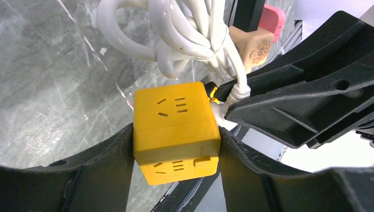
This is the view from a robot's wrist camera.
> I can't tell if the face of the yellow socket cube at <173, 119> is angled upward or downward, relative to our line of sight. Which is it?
Up
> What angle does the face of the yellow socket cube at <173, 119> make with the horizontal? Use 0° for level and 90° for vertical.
71°
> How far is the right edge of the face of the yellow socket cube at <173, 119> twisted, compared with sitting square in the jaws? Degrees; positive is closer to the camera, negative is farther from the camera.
2
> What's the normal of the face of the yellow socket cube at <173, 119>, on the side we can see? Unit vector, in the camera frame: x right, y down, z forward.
[-0.04, -0.66, -0.75]
